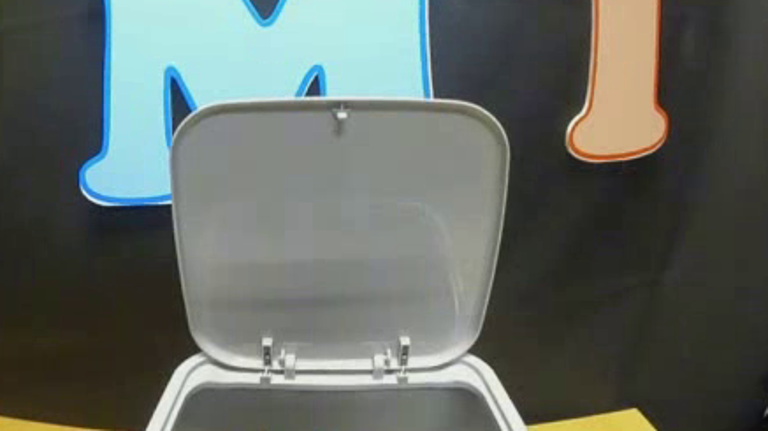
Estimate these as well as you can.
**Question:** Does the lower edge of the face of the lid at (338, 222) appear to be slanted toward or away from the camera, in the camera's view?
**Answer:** away

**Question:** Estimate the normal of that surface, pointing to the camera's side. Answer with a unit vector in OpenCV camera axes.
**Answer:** [0.13, 0.41, -0.90]

